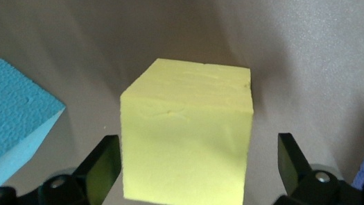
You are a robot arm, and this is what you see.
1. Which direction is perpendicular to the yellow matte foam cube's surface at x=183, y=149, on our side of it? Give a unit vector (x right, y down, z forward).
(-0.22, 0.45, -0.87)
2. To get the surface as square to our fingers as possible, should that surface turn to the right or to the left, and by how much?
Turn it right by 6°.
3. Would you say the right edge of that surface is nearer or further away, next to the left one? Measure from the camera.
Nearer.
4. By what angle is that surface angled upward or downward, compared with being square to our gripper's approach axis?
Down by 7°.
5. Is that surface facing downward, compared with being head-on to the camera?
Yep.
